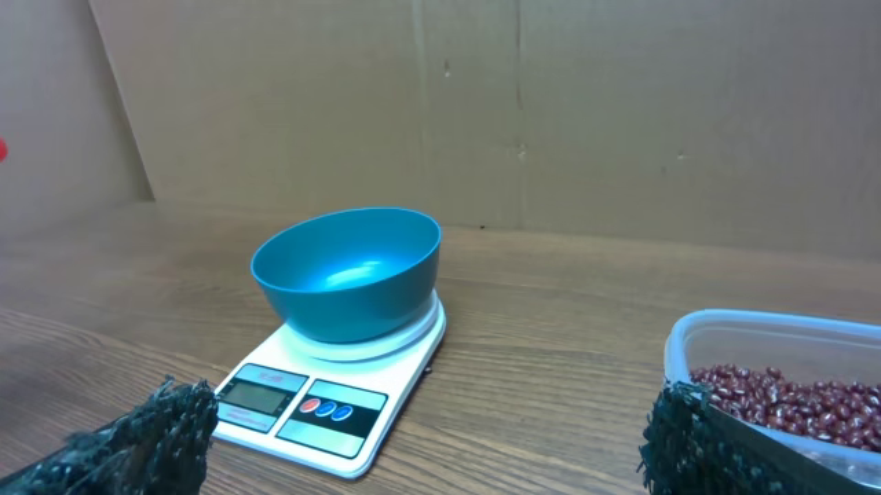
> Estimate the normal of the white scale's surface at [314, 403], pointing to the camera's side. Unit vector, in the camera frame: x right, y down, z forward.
[-0.12, -0.85, -0.52]
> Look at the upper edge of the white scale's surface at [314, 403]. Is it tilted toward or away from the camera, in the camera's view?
away
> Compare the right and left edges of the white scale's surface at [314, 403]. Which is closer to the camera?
right
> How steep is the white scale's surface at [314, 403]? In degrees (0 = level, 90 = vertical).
7°
